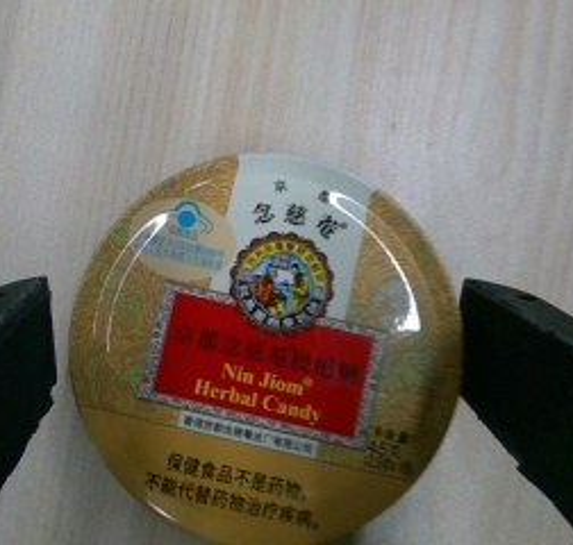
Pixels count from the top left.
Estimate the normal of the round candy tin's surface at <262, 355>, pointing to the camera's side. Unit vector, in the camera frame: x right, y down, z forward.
[0.15, -0.06, -0.99]
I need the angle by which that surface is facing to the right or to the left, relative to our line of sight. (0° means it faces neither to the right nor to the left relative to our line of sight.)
Right by 6 degrees
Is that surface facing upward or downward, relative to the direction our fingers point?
Up
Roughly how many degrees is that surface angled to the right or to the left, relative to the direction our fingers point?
0 degrees
